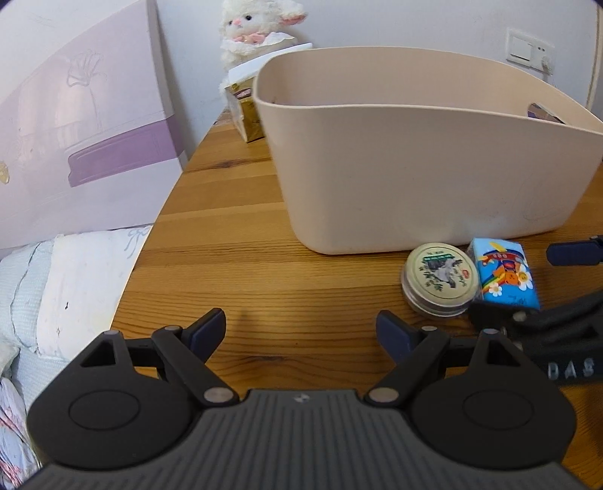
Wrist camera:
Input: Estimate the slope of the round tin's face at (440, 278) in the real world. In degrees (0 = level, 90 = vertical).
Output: 2°.
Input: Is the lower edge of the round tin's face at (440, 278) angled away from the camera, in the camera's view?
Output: No.
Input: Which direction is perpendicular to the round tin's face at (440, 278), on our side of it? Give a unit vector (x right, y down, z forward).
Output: (-0.10, -0.66, -0.75)
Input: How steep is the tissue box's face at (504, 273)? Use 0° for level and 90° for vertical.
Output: 1°.
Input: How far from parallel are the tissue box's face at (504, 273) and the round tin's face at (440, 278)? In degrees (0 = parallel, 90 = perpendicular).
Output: 2°.
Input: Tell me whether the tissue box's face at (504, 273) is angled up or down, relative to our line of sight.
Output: Up.
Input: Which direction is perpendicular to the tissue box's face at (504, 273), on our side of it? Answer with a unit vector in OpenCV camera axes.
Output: (-0.13, -0.65, -0.75)
